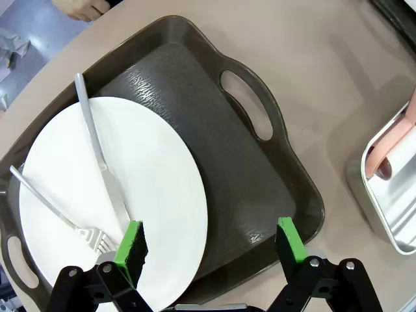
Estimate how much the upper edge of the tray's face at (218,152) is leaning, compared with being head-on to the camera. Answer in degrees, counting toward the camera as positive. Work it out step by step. Normal (right, down, forward): (-0.11, -0.12, -0.99)
Result: -8
